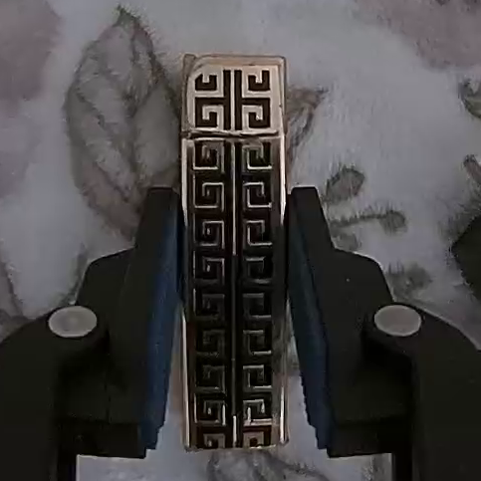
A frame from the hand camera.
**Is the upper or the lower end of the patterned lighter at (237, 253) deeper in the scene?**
the lower end

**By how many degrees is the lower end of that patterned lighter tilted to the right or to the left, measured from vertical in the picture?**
1 degree to the left

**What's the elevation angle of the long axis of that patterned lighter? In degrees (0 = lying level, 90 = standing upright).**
2 degrees

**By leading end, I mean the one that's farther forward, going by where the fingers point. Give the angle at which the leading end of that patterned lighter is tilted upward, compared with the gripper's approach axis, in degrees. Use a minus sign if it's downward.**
63

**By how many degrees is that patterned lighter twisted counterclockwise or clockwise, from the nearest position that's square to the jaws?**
1 degree clockwise

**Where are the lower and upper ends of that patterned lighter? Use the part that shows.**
(233, 449) and (239, 56)

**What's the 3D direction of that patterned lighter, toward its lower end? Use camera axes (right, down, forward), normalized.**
(-0.01, 0.99, 0.10)

